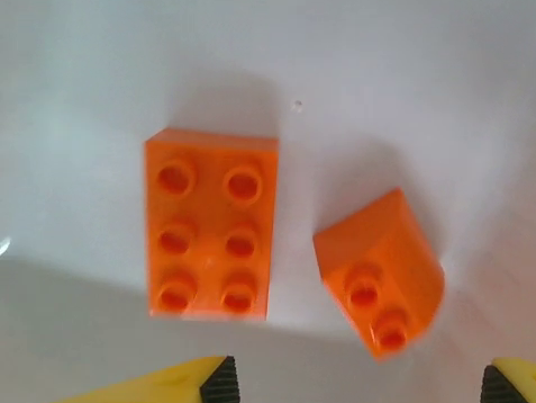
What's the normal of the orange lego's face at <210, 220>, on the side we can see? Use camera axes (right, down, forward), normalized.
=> (0.00, 0.33, -0.94)
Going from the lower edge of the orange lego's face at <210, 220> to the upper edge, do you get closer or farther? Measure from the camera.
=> closer
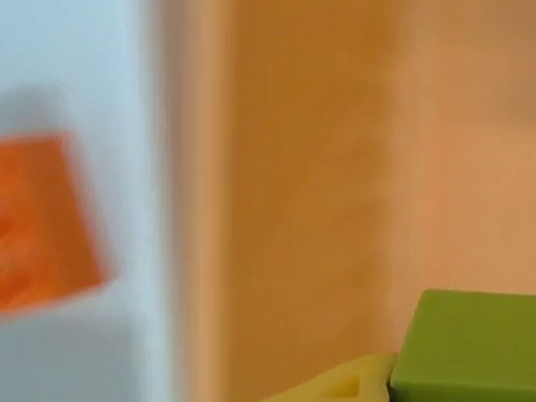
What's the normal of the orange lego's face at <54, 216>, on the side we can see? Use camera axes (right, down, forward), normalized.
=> (0.73, -0.19, -0.65)
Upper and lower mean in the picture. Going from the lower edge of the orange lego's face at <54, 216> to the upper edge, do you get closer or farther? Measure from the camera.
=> farther
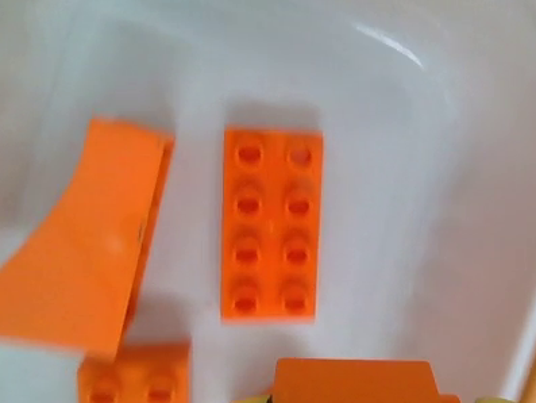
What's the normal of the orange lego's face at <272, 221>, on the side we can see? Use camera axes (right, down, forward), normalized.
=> (0.06, 0.12, -0.99)
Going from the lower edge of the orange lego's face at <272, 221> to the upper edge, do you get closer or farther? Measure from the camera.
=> closer
